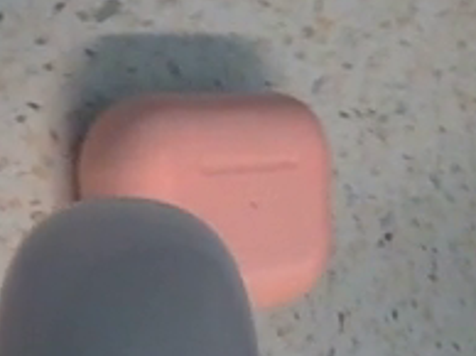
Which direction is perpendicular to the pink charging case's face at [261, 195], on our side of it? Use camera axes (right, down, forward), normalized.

x=0.71, y=0.02, z=-0.70

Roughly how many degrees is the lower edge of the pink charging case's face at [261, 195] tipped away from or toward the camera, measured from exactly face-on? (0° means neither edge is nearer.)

3 degrees away

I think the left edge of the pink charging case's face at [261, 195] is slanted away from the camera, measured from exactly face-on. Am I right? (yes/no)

no

